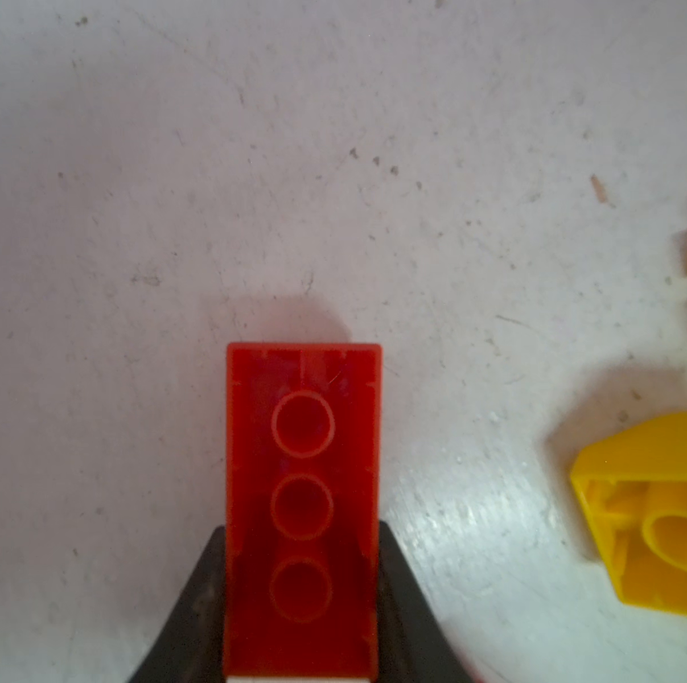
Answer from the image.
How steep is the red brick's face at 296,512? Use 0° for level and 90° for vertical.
4 degrees
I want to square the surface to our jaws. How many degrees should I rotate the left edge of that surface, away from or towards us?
Turn it 3 degrees towards us
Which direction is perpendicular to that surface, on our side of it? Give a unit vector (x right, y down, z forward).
[0.11, -0.05, -0.99]
